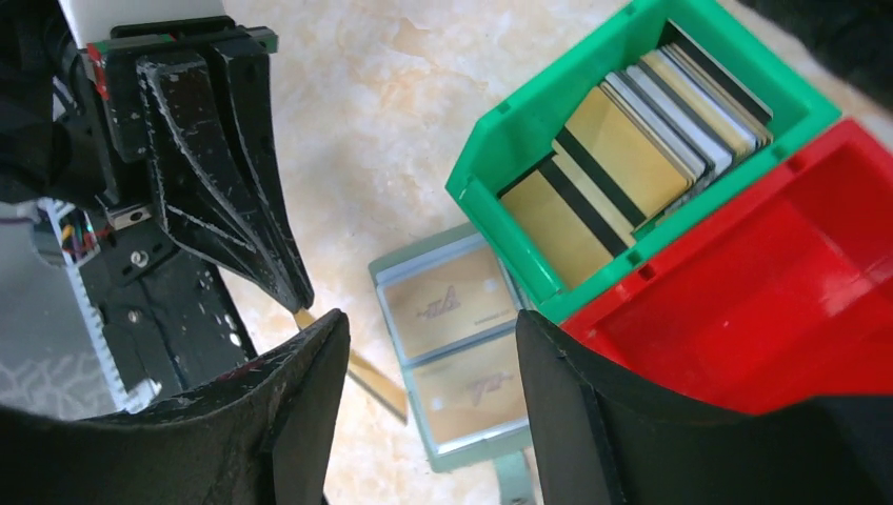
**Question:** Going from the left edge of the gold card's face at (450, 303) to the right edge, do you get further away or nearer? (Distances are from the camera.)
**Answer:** nearer

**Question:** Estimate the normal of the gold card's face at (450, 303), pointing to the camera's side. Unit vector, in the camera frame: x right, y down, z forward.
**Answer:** [-0.23, -0.18, -0.96]

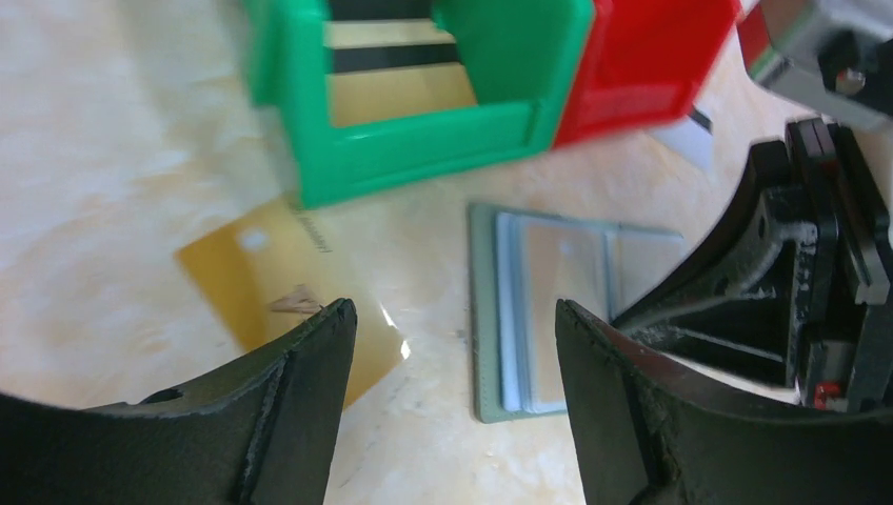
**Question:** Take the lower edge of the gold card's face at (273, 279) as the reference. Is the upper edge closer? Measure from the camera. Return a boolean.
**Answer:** false

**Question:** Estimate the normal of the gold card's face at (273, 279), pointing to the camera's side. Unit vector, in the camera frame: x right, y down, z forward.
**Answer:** [0.46, -0.19, -0.87]

